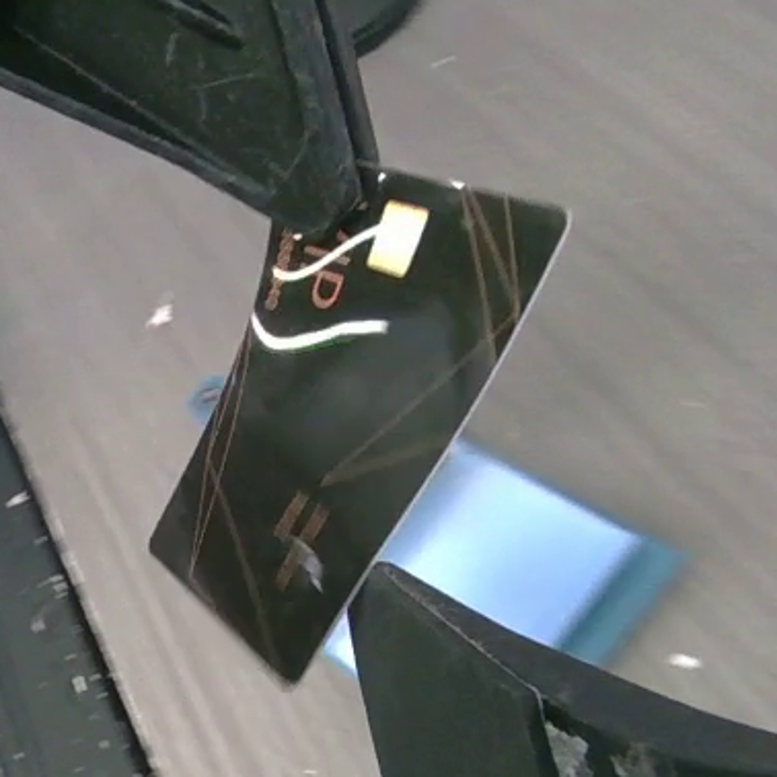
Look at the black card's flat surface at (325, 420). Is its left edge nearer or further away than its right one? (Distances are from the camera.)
Further away
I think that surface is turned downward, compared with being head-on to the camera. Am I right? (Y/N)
N
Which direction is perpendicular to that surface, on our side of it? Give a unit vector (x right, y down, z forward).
x=-0.42, y=-0.28, z=-0.86
